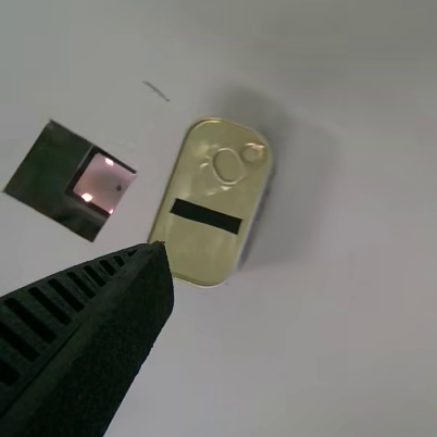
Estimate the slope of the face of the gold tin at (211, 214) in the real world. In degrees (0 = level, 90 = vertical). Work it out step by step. Normal (right, down, forward): [-0.19, -0.02, -0.98]
Up: [-0.22, -0.02, -0.97]
Result: 2 degrees
